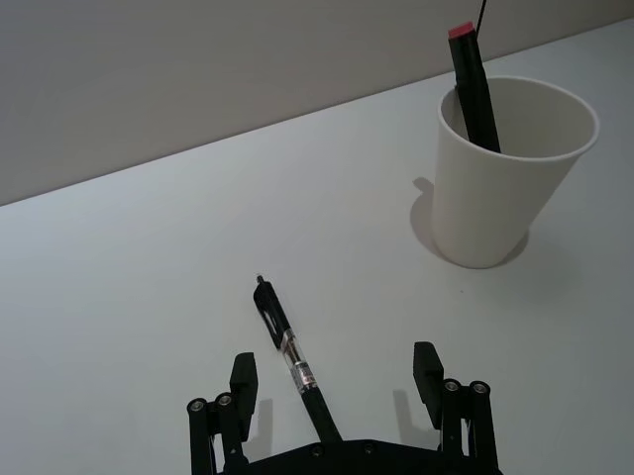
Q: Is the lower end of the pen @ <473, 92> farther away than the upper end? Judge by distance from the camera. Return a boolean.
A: true
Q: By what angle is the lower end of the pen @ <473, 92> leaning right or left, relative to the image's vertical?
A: 13 degrees right
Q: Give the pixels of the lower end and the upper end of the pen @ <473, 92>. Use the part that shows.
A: <487, 154> and <458, 26>
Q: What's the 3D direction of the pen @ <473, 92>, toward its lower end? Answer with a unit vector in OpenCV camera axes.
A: x=0.38, y=0.83, z=0.41
